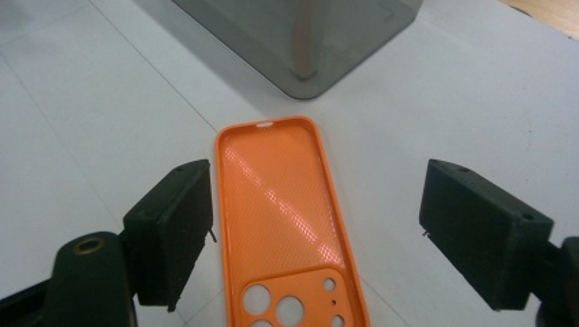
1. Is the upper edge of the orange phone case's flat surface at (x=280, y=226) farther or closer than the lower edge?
farther
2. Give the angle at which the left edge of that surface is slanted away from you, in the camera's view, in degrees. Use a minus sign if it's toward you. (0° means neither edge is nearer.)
3
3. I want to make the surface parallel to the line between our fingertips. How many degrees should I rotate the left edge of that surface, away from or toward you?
turn it toward me by 1 degree
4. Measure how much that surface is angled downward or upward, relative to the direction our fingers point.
up by 44 degrees
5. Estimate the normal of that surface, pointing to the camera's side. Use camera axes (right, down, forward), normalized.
(-0.02, -0.44, -0.90)
